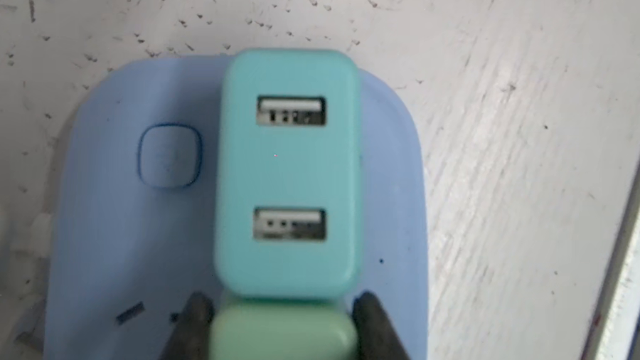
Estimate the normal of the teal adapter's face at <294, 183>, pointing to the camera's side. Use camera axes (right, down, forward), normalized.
[0.06, 0.00, -1.00]
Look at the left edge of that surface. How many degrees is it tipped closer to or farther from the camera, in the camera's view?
0 deg
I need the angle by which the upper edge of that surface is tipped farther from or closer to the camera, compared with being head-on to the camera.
0 deg
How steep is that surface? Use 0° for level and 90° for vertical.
3 deg
